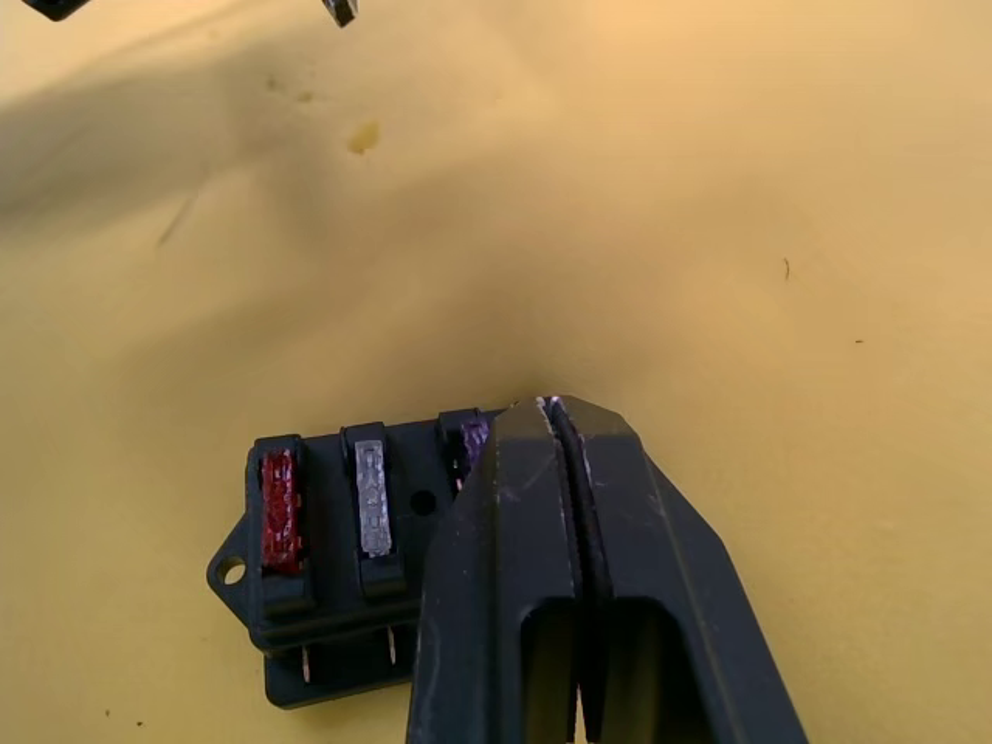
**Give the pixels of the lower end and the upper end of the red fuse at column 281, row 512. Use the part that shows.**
column 283, row 575 and column 279, row 450

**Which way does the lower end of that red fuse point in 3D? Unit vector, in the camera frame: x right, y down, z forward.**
[0.24, 0.74, -0.63]

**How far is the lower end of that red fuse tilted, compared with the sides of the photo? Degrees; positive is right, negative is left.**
2

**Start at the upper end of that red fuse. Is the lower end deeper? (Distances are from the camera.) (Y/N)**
N

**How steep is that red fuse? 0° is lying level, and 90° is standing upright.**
9 deg.

